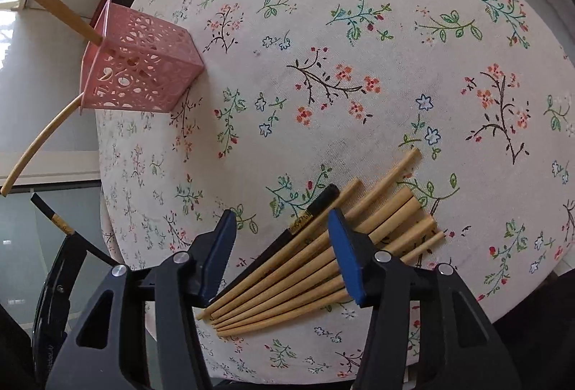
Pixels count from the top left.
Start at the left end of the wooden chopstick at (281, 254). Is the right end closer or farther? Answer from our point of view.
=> closer
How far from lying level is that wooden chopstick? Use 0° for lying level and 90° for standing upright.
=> 2°
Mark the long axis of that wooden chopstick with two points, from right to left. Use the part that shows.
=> (359, 180) and (197, 319)
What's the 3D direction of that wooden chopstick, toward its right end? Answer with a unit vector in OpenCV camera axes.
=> [0.61, -0.67, -0.41]
